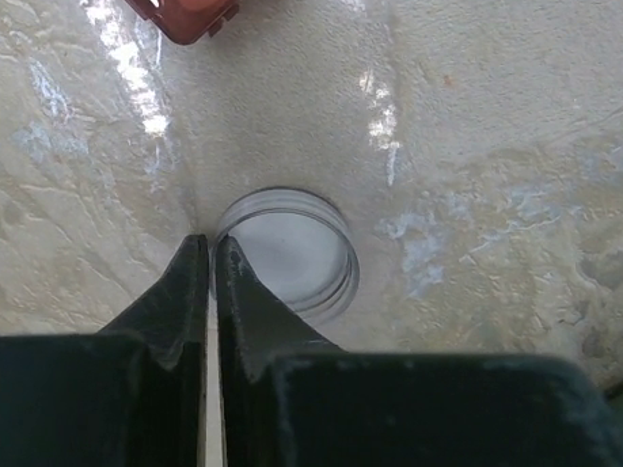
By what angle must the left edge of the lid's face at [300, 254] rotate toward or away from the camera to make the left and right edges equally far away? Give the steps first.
Normal (right, down, forward): (0.12, 0.48, -0.87)
Result: Turn it away from the camera by 7°
